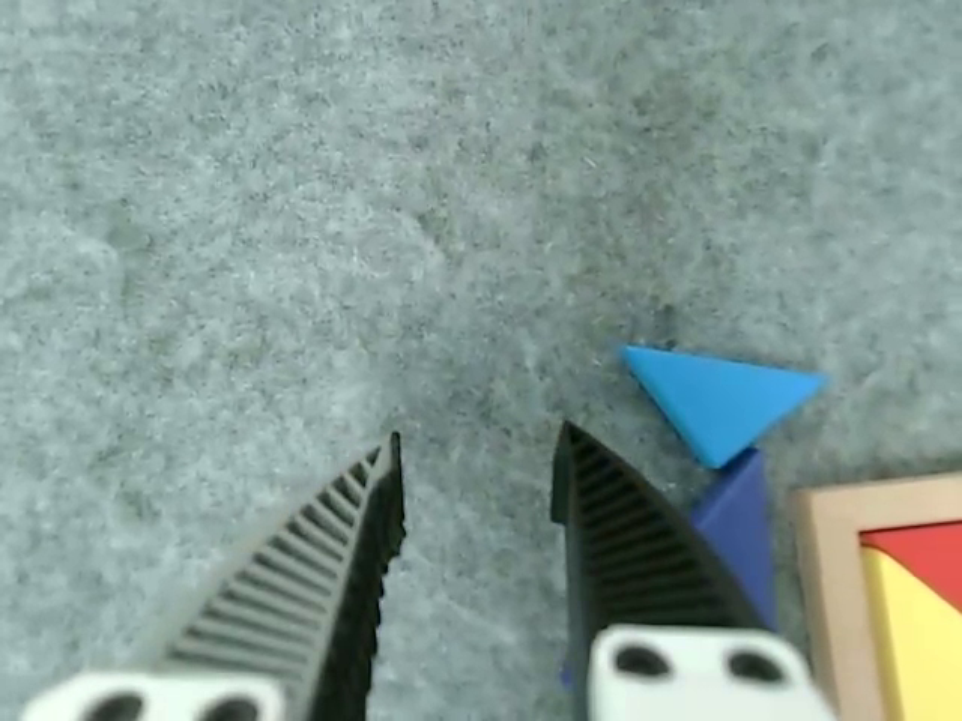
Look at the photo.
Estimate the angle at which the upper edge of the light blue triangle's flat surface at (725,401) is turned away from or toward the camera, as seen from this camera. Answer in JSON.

{"direction": "away", "degrees": 4}

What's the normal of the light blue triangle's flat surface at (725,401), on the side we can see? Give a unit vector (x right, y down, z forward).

[0.05, -0.12, -0.99]

